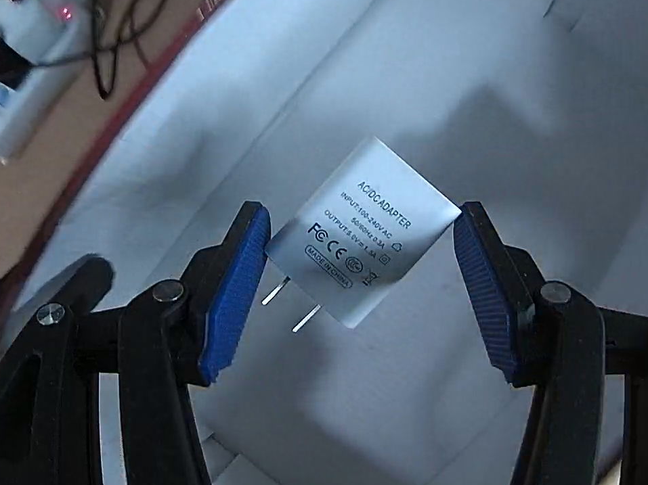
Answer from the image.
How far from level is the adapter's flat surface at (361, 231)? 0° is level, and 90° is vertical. 8 degrees
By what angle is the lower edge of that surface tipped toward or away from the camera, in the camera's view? 7 degrees away
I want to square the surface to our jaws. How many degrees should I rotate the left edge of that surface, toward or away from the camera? Turn it 8 degrees toward the camera
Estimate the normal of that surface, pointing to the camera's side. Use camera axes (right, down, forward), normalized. (-0.21, 0.14, -0.97)
